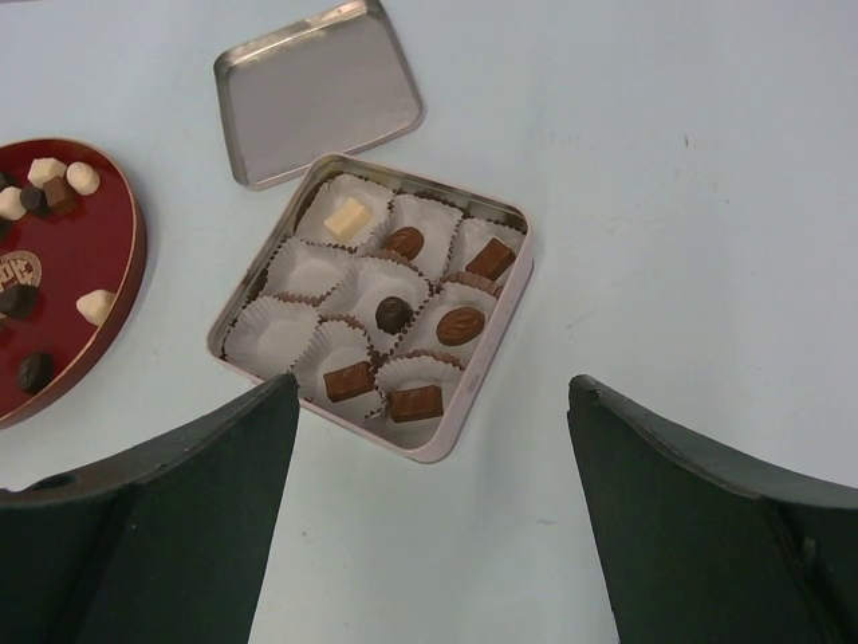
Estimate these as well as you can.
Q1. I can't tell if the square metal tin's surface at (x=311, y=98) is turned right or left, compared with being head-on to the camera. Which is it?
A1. left

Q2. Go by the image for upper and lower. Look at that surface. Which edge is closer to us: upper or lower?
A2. lower

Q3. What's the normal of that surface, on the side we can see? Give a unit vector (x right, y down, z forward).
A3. (-0.19, -0.36, -0.91)

